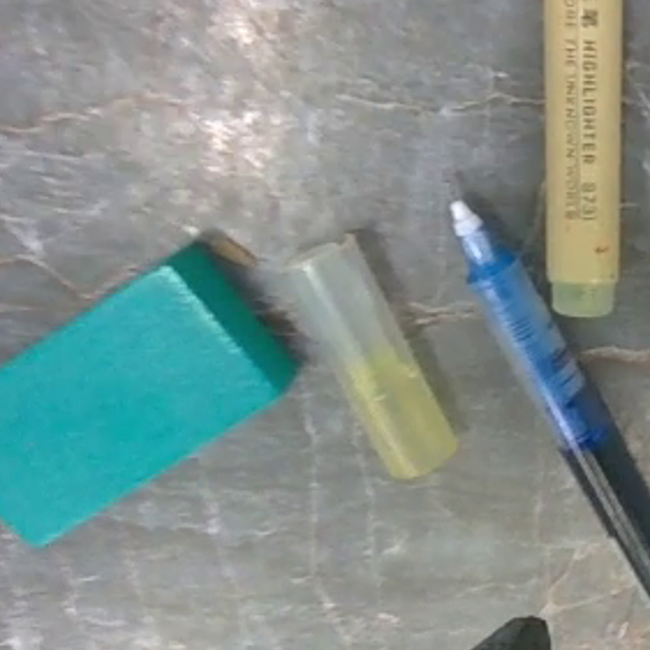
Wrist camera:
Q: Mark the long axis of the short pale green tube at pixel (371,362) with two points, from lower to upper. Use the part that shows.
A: (433,471) and (305,245)
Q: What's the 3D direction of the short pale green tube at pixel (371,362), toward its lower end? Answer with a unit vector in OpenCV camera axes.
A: [0.46, 0.88, 0.14]
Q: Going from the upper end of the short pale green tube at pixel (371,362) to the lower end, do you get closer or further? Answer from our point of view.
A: Further
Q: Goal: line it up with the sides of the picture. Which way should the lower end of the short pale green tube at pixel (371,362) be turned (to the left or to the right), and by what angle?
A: Turn it 30 degrees left
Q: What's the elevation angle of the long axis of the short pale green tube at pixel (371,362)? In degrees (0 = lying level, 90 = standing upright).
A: 3 degrees
